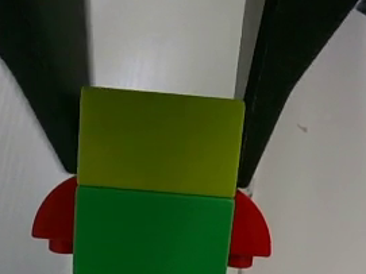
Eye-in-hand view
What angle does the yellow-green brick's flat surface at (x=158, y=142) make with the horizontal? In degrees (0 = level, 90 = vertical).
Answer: 30°
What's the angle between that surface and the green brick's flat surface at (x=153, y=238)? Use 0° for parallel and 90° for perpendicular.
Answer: 3°
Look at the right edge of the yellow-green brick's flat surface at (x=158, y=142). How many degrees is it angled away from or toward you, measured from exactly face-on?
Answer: 0°
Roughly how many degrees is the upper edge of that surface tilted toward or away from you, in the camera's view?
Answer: 0°
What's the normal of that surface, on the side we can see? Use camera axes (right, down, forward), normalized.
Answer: (0.05, -0.01, -1.00)
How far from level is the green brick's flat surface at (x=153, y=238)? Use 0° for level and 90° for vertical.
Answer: 33°
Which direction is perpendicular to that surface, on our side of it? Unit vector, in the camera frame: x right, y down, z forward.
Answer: (0.02, 0.04, -1.00)
